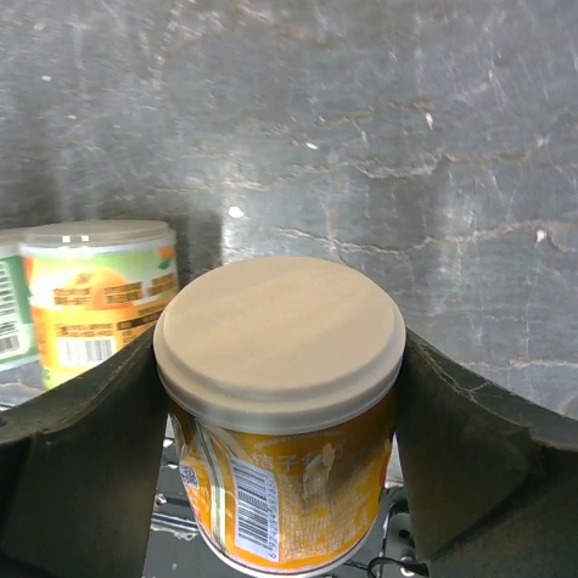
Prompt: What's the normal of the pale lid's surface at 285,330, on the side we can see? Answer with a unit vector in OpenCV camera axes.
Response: (-0.01, -0.84, -0.54)

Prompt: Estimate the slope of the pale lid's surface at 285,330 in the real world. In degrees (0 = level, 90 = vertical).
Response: 71°

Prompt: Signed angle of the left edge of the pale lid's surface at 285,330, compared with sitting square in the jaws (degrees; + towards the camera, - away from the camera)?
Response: -1

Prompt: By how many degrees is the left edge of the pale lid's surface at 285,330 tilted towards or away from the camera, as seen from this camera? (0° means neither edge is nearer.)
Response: 2° away

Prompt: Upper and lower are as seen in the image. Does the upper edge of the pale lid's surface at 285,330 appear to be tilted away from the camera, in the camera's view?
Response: Yep

